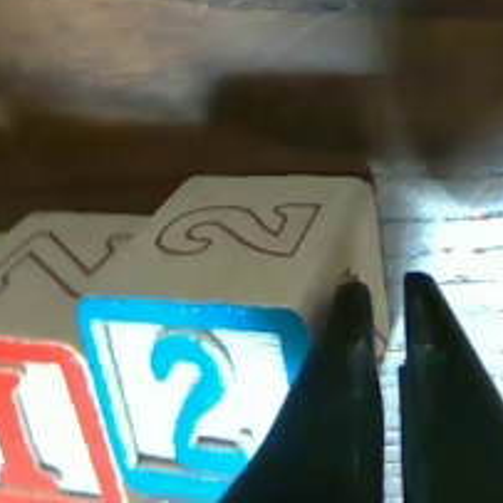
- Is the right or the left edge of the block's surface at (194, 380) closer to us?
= right
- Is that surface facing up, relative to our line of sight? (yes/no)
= no
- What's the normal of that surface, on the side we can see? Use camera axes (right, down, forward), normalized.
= x=-0.35, y=0.50, z=-0.80
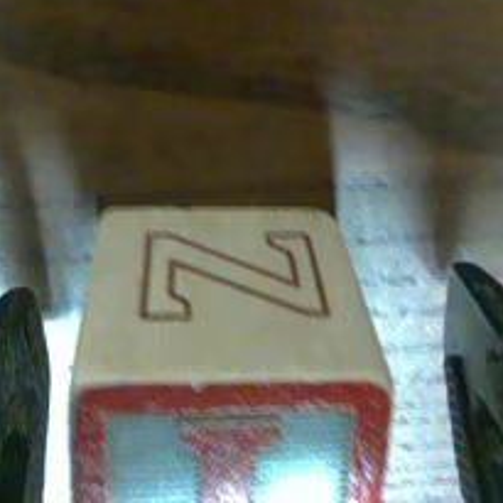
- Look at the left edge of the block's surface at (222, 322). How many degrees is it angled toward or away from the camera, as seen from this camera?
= 1° toward
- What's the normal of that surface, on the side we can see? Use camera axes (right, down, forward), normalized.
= x=0.03, y=-0.82, z=-0.57
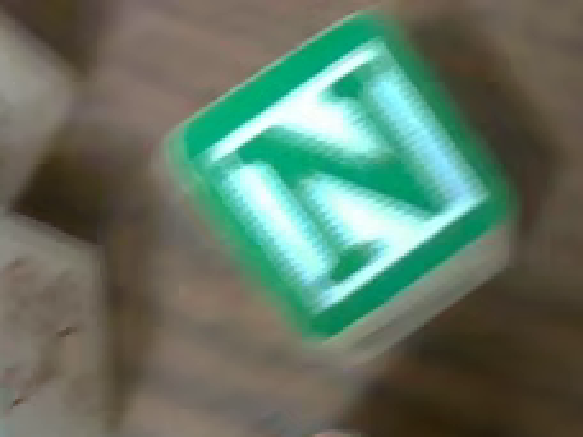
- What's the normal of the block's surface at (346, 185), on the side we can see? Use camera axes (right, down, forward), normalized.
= x=-0.24, y=-0.23, z=-0.94
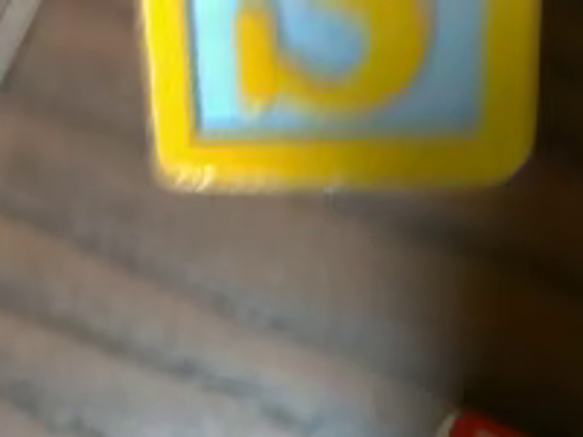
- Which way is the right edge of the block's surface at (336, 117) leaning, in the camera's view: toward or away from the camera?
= toward
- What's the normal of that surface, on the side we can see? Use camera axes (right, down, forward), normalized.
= x=-0.20, y=0.08, z=-0.98
